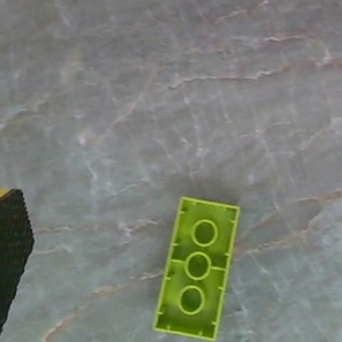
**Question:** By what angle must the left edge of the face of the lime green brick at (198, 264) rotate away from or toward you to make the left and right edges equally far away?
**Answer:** turn it toward me by 7°

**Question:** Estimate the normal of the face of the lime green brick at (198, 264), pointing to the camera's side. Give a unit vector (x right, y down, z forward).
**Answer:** x=-0.18, y=-0.07, z=-0.98

